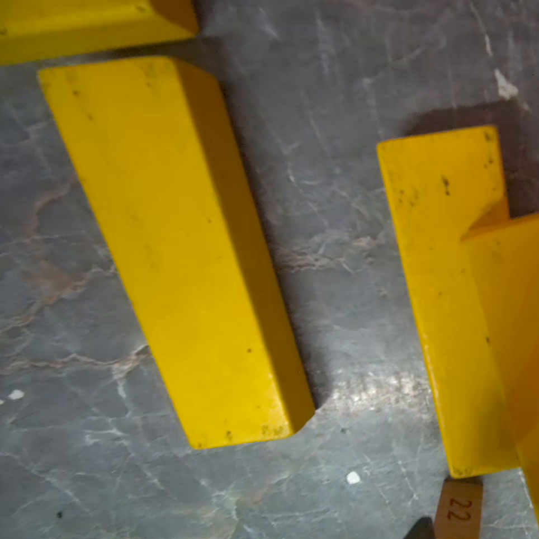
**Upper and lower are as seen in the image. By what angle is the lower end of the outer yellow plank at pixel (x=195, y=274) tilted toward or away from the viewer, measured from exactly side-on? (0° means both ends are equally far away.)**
1° away

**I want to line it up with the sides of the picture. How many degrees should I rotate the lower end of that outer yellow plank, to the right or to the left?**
Turn it 19° left

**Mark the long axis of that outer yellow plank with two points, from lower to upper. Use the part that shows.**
(x=256, y=448) and (x=118, y=52)

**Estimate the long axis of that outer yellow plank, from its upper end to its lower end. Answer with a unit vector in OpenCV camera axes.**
(0.23, 0.97, 0.02)

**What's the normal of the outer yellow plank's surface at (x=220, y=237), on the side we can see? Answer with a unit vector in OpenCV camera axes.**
(-0.54, 0.15, -0.83)

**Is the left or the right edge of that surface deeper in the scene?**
Left

